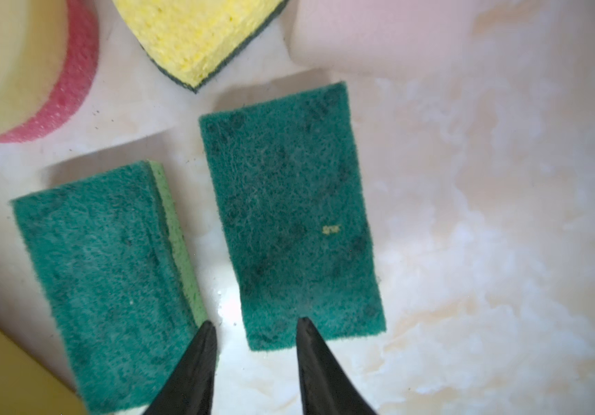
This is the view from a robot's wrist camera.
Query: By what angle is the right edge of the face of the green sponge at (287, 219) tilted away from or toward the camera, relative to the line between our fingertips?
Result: toward by 2 degrees
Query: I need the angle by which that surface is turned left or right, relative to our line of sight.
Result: right by 5 degrees
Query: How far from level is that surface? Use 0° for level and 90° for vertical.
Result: 2 degrees
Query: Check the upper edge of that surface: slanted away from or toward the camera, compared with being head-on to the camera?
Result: toward
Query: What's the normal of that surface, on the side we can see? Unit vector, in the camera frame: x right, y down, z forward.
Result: x=0.13, y=0.13, z=-0.98
